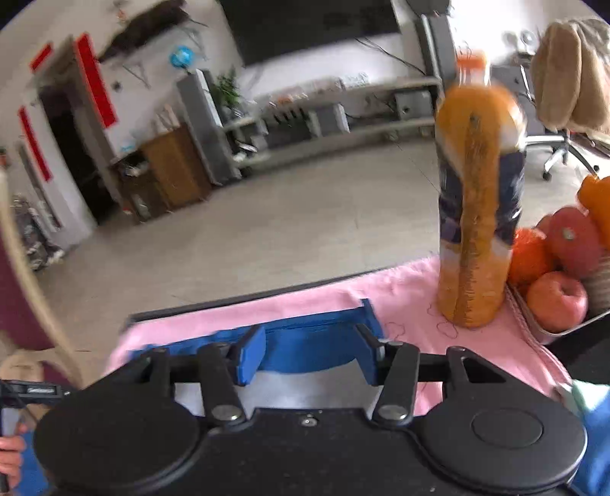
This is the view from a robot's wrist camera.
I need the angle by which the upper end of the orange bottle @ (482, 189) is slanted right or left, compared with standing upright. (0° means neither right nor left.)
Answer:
1 deg right
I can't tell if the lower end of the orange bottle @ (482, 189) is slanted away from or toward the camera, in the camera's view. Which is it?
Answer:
away
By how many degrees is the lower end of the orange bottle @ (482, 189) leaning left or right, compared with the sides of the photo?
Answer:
3 deg left
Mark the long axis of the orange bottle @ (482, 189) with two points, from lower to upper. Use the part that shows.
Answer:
(462, 326) and (475, 53)
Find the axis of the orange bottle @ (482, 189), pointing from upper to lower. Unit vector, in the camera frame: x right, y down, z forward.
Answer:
[0.24, 0.81, 0.53]
